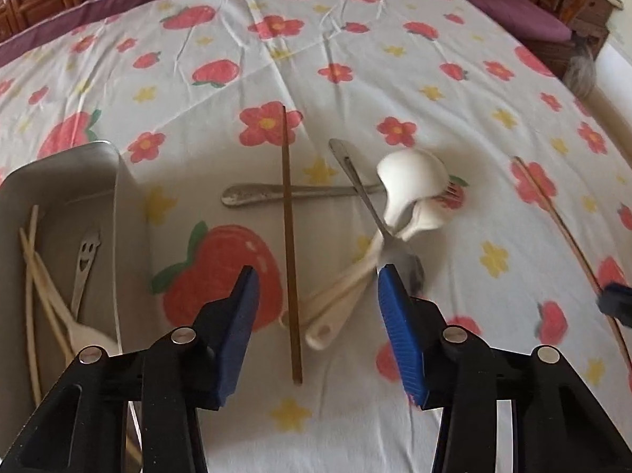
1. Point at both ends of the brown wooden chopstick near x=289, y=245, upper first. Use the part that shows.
x=284, y=105 and x=298, y=384
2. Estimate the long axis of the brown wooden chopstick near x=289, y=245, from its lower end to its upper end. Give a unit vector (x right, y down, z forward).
[-0.08, -0.89, 0.44]
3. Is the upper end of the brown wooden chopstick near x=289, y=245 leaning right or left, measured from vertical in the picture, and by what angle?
3 degrees left
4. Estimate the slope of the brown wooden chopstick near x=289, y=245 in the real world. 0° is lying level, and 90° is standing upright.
0 degrees
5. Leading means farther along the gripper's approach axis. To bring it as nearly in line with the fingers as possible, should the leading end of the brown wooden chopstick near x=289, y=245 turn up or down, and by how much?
turn it 40 degrees down
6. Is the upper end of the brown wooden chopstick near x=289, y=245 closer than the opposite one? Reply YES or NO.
NO
